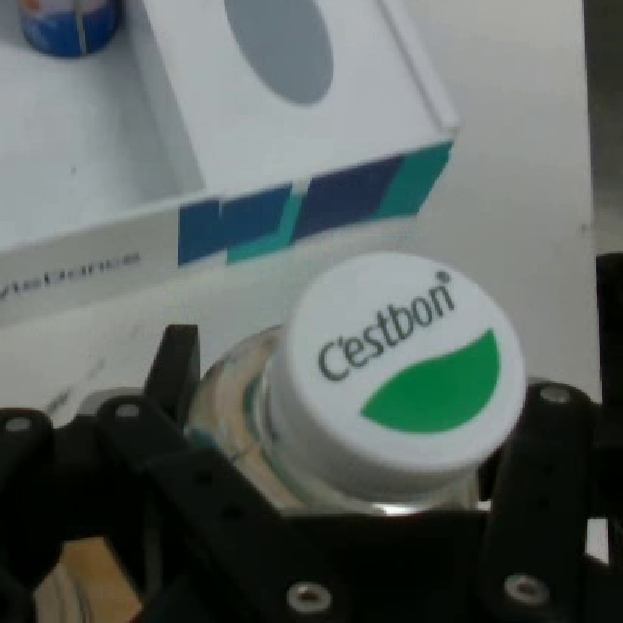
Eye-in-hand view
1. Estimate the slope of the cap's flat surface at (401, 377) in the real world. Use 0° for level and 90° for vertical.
11°
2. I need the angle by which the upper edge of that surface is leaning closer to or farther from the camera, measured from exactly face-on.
farther by 28°
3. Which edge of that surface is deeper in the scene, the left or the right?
right
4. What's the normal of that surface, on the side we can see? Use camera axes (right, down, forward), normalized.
(0.11, -0.51, -0.85)
